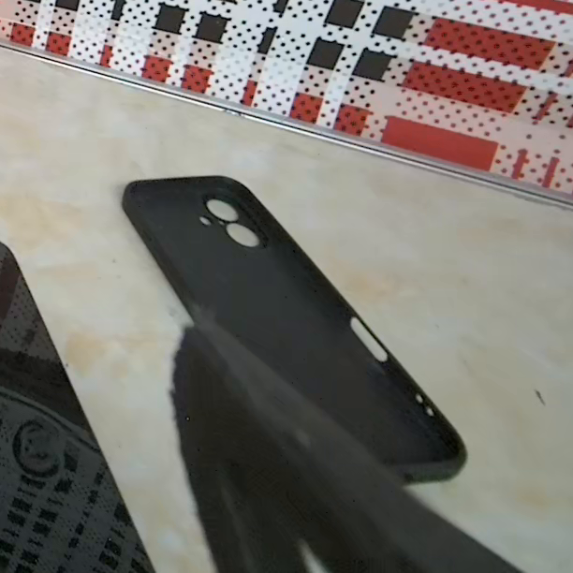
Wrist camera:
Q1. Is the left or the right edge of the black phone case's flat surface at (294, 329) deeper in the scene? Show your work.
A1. Normal (right, down, forward): (0.37, -0.71, -0.60)
Result: Right

